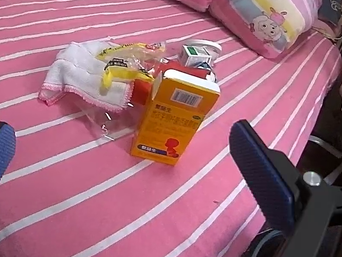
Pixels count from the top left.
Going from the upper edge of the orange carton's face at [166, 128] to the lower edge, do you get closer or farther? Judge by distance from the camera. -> Farther.
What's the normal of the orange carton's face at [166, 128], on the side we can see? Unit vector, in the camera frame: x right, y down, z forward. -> x=-0.05, y=0.70, z=-0.71
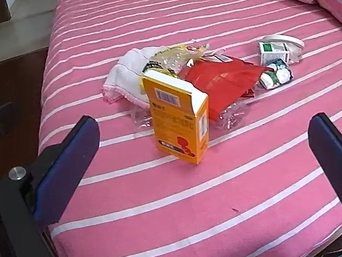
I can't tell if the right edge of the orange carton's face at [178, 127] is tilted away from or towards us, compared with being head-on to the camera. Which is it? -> Towards us.
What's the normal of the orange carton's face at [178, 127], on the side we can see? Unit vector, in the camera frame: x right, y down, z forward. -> x=-0.49, y=0.68, z=-0.54
